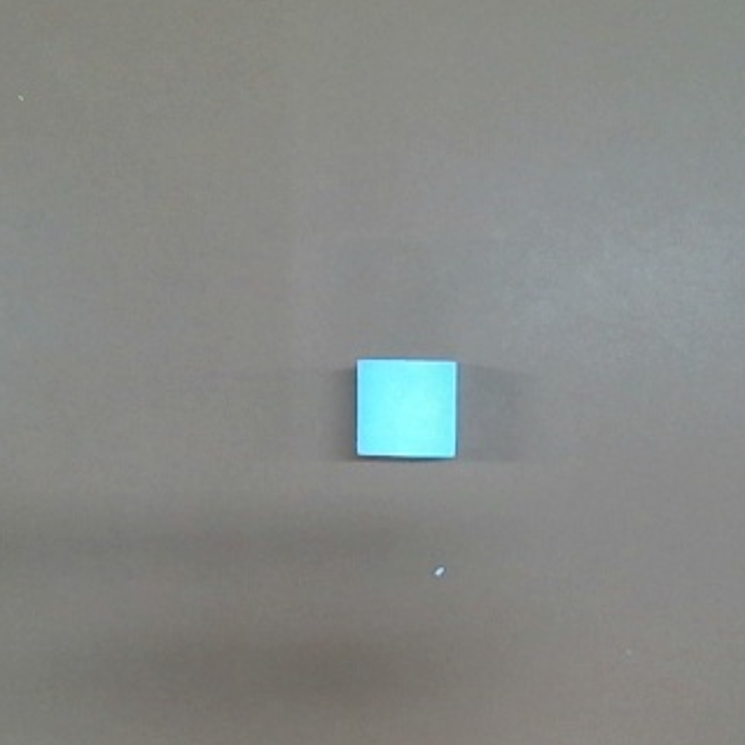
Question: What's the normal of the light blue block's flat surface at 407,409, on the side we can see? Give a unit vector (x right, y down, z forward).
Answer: [-0.10, -0.04, -0.99]

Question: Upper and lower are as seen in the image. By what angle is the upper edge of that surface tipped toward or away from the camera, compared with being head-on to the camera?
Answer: 0°

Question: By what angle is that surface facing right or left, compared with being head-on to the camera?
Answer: Left by 4°

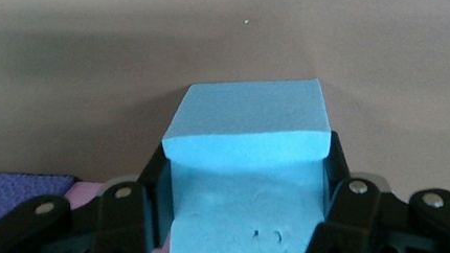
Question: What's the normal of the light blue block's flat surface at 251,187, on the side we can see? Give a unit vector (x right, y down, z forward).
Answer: [-0.12, 0.31, -0.94]

